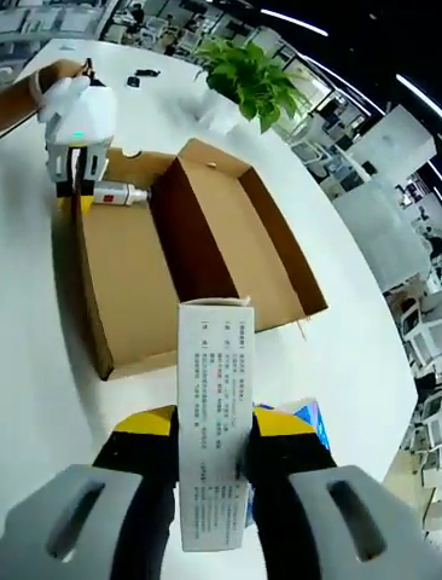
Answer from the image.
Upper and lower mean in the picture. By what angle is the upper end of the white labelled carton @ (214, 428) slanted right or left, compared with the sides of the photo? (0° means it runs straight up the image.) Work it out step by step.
Ends: upper (216, 298); lower (209, 552)
Result: 2° right

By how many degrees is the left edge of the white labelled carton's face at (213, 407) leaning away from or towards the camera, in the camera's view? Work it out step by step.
Normal (right, down, forward): [0.13, -0.20, -0.97]
Result: 6° towards

